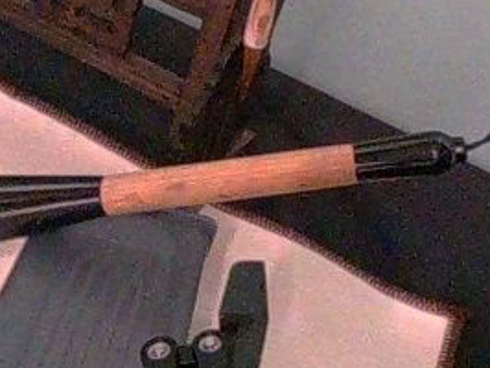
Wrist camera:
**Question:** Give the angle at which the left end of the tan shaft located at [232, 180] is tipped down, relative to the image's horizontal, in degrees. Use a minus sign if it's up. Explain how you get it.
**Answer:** Ends: left [101, 198]; right [354, 163]
Result: 8

